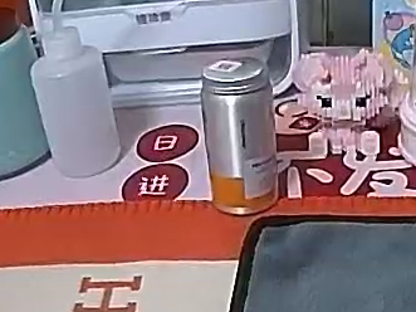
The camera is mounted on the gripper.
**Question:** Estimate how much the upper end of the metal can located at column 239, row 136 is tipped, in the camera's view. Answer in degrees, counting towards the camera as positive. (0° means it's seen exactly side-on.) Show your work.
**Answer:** Ends: upper column 233, row 59; lower column 246, row 213
Axis, lower to upper (right, down, forward): (-0.10, -0.90, -0.42)
Result: 24

